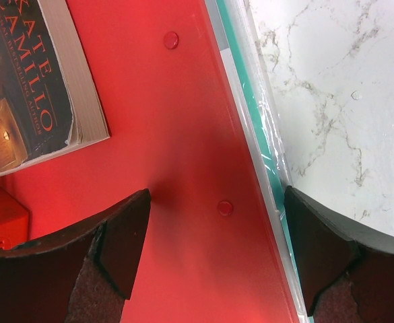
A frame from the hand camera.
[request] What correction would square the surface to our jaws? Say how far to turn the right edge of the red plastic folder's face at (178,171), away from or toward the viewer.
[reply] Turn it 18° away from the viewer
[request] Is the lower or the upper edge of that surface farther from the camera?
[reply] The lower edge
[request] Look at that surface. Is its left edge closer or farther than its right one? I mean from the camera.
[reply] Farther
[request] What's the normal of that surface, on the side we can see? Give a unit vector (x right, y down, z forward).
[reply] (-0.39, 0.19, -0.90)
